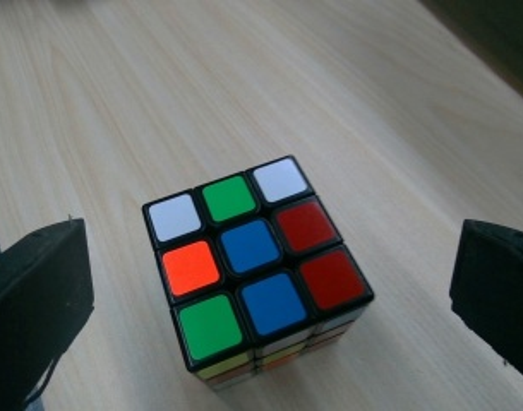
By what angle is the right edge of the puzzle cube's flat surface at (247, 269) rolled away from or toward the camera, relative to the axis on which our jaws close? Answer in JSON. {"direction": "toward", "degrees": 1}
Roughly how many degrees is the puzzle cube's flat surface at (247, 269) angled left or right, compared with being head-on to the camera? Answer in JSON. {"direction": "right", "degrees": 1}
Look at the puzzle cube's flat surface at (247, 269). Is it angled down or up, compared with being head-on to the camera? Up
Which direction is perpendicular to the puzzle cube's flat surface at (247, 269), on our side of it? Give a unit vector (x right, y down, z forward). (0.05, -0.43, -0.90)
